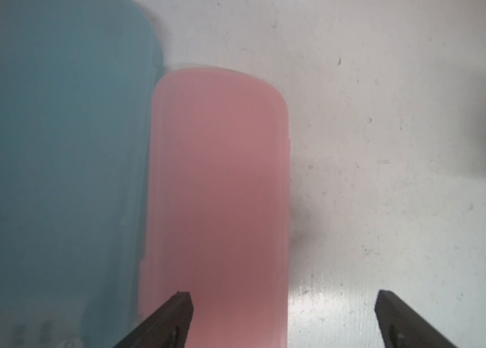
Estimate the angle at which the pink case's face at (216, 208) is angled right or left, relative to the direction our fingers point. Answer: 17° right
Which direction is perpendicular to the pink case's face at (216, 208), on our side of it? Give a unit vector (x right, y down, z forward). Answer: [0.09, -0.12, -0.99]
